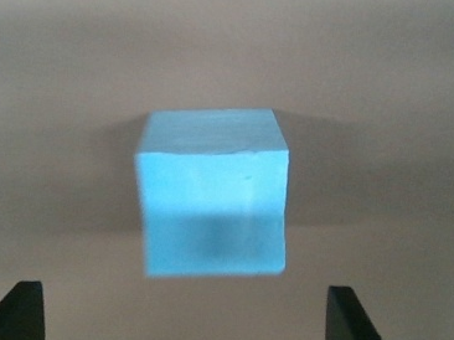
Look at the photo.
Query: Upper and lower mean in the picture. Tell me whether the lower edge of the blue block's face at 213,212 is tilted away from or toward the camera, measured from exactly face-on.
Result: away from the camera
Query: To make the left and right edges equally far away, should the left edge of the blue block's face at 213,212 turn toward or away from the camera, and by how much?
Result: turn it 1 degree toward the camera
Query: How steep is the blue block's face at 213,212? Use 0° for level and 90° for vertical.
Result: 2 degrees
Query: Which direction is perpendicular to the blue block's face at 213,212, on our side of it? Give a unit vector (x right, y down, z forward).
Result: x=0.00, y=0.38, z=-0.93
